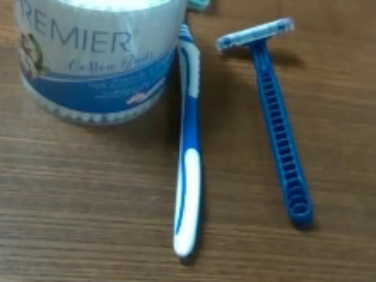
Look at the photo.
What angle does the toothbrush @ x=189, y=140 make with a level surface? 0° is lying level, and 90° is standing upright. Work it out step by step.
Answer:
Ends: lower x=188, y=259; upper x=190, y=24
Axis, upper to lower (right, down, forward): x=-0.01, y=0.84, z=-0.54
Up: x=0.18, y=-0.57, z=-0.80
Result: 2°
